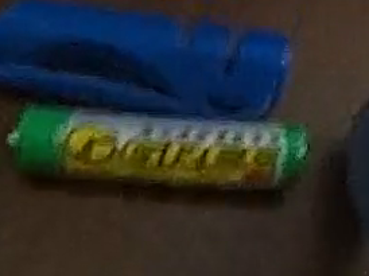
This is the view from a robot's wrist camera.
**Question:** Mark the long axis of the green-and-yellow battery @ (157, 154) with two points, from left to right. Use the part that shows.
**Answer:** (7, 141) and (308, 161)

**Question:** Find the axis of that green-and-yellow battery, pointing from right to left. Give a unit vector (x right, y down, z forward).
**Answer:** x=-1.00, y=-0.07, z=-0.01

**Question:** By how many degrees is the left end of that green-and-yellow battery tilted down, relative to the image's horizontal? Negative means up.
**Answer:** -4

